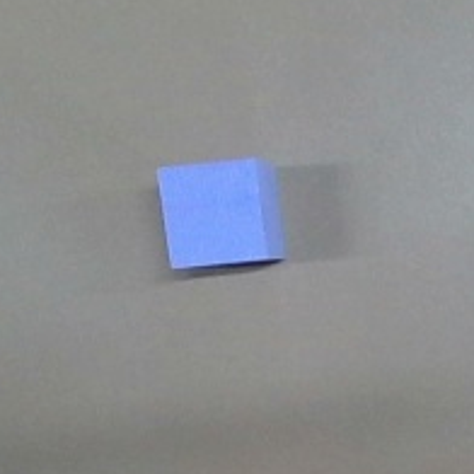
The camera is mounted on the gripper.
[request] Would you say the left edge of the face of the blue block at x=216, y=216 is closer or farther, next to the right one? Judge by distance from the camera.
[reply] Farther
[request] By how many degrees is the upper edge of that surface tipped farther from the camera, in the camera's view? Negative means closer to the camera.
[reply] -4
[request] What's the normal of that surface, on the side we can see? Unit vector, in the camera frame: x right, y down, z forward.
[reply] (-0.28, 0.08, -0.96)
